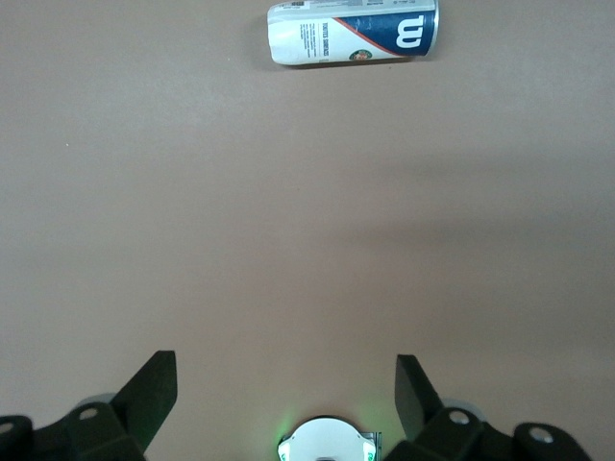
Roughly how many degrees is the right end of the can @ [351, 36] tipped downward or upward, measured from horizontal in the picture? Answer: 2° up
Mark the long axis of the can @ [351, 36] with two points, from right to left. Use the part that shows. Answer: [437, 33] and [268, 38]
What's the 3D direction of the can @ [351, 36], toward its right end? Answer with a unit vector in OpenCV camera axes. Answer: x=1.00, y=-0.01, z=-0.05
